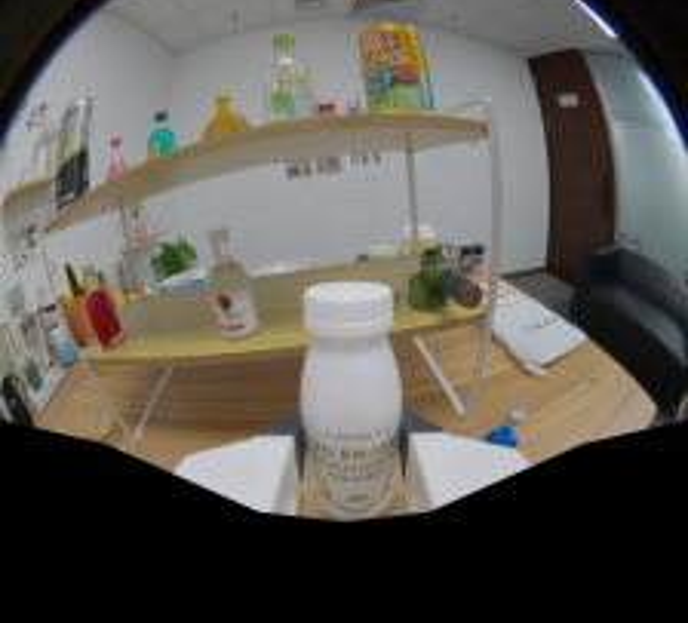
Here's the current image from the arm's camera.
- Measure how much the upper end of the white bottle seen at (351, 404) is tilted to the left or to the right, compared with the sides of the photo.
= 2° to the left
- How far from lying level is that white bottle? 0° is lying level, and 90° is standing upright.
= 73°
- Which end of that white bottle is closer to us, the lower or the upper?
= The upper end
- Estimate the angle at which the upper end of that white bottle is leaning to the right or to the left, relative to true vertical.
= 6° to the right
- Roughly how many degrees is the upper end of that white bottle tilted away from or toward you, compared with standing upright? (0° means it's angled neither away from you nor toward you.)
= 16° away from me
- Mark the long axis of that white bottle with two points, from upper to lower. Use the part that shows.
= (347, 284) and (354, 517)
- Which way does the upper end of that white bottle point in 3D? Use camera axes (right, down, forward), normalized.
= x=-0.03, y=-0.98, z=-0.20
